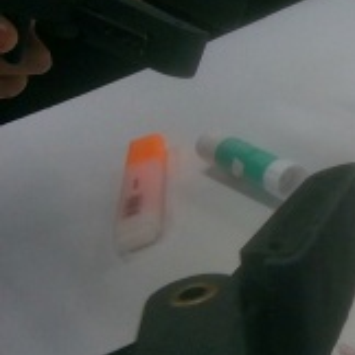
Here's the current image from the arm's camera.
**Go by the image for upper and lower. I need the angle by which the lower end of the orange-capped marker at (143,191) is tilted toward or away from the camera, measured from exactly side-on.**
54 deg toward the camera

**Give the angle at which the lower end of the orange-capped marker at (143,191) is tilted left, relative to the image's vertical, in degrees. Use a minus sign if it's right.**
7

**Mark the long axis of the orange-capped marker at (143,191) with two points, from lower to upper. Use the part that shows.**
(136,251) and (150,133)

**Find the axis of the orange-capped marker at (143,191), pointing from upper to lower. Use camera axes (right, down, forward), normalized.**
x=-0.01, y=0.57, z=-0.82

